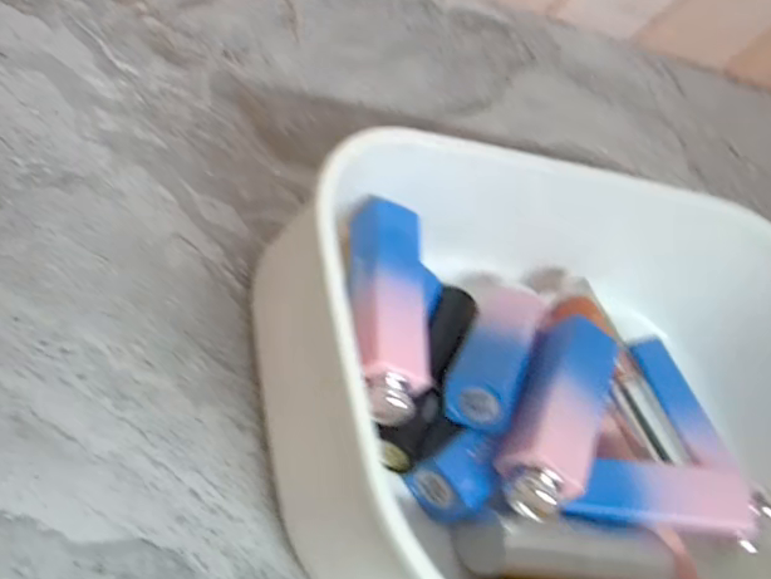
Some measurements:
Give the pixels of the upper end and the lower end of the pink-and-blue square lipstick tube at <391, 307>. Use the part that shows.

<381, 197> and <400, 421>

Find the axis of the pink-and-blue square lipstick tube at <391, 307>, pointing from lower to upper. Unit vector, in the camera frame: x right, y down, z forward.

[-0.05, -0.84, 0.53]

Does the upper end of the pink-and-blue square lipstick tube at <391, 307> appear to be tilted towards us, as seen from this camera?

No.

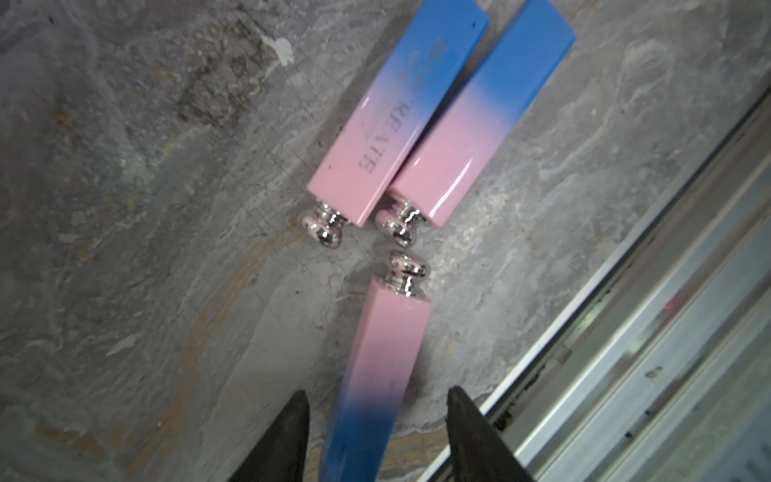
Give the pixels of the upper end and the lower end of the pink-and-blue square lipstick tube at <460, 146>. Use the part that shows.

<563, 13> and <389, 237>

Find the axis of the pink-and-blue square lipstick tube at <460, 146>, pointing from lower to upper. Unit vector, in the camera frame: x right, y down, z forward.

[0.64, -0.77, -0.02]

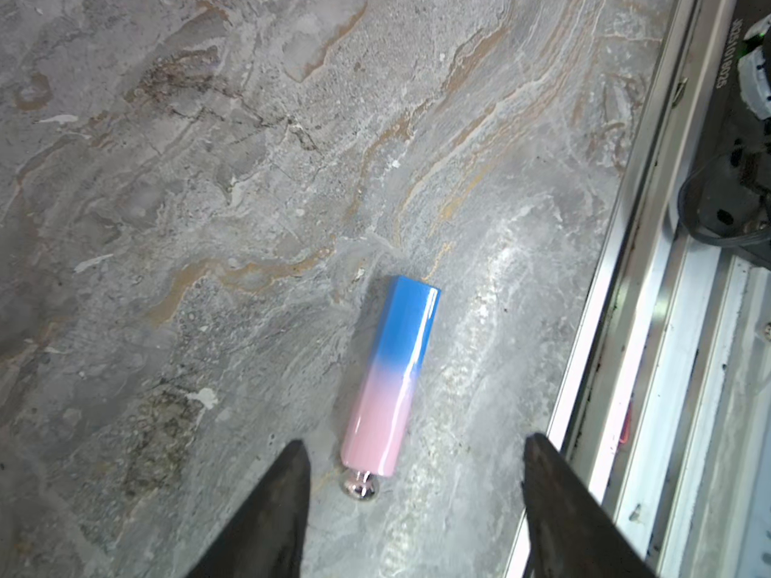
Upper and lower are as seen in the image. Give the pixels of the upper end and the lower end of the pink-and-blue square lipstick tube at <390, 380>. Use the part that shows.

<418, 281> and <358, 497>

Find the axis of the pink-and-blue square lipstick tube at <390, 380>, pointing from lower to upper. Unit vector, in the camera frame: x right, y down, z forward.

[0.29, -0.96, 0.02]

